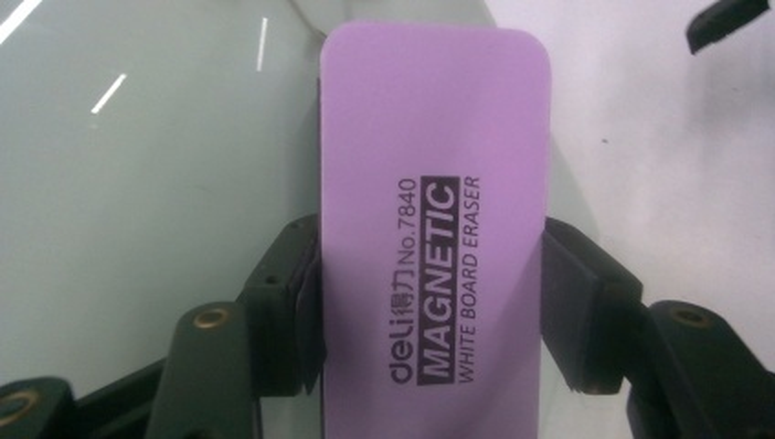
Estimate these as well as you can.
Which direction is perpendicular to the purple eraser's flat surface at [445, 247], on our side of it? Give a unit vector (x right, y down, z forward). (0.08, 0.04, -1.00)
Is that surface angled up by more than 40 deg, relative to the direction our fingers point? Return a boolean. false
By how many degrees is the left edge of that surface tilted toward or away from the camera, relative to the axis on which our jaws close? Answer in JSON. {"direction": "toward", "degrees": 5}
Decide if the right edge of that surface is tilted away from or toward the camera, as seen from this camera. away
